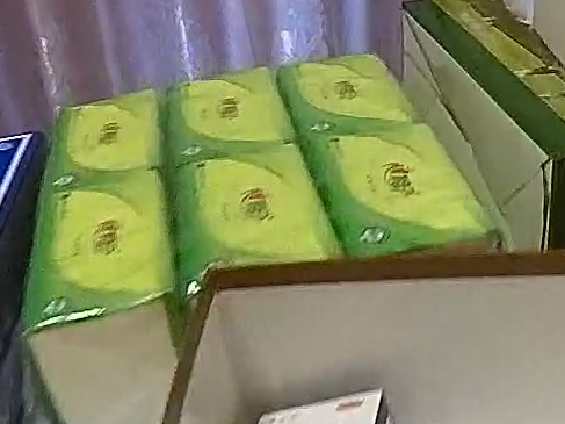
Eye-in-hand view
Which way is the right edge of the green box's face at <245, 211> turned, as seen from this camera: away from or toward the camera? toward
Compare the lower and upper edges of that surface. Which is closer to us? lower
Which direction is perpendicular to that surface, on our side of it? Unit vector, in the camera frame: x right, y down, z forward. x=-0.12, y=-0.85, z=-0.52
